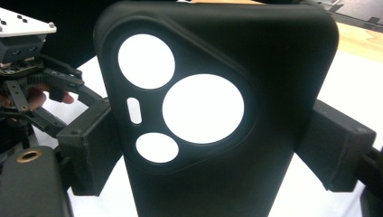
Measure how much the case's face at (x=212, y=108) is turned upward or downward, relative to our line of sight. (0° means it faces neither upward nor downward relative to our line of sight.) down by 26°
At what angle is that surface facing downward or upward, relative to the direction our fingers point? down by 8°
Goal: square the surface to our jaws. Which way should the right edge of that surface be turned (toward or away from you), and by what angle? 0°
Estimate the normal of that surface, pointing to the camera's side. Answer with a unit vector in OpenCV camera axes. [0.00, 0.44, -0.90]
